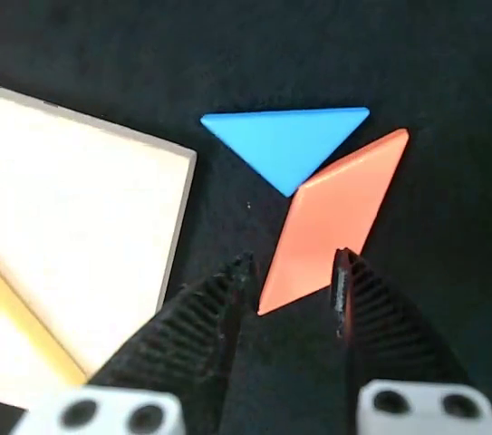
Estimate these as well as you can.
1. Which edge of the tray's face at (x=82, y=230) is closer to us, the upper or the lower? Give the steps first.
Normal (right, down, forward): (-0.15, 0.40, -0.90)
Result: The upper edge
